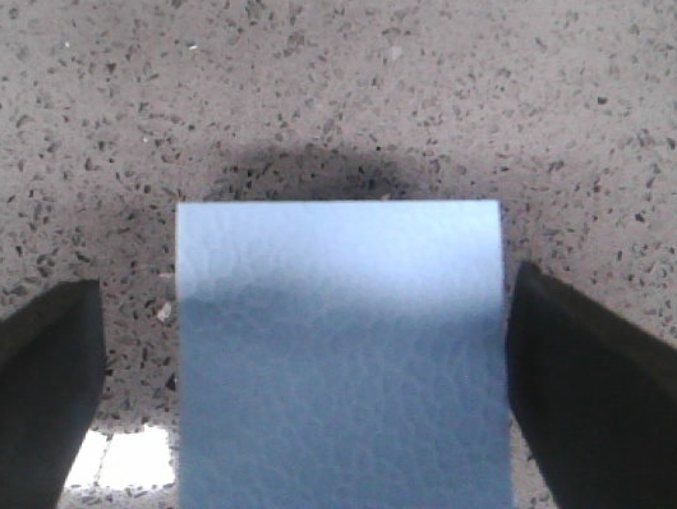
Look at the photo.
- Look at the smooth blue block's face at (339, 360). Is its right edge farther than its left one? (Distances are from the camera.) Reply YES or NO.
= YES
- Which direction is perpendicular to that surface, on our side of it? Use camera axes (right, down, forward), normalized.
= [0.15, -0.02, -0.99]
